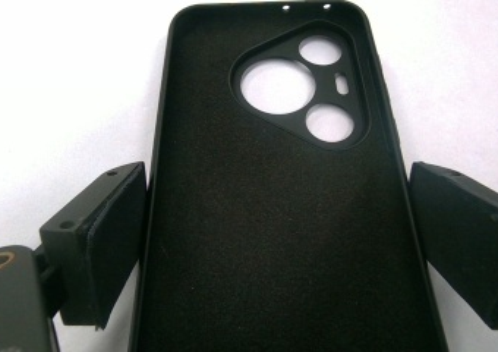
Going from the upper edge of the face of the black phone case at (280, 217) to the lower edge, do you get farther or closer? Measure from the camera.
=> closer
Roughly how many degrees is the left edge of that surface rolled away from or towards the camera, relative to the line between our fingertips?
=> 1° away from the camera
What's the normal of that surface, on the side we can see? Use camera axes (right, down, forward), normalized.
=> (-0.01, -0.44, -0.90)
